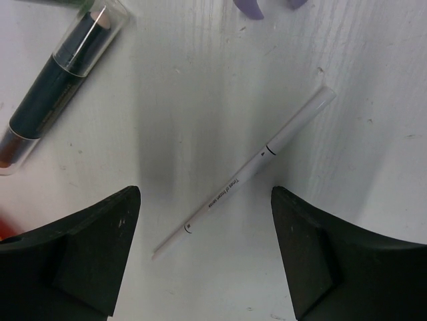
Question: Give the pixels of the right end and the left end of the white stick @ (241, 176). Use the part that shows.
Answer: (332, 90) and (152, 259)

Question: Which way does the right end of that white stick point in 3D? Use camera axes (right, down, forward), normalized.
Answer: [0.64, -0.66, -0.40]

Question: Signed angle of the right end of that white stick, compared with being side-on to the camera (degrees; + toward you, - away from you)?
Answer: 27

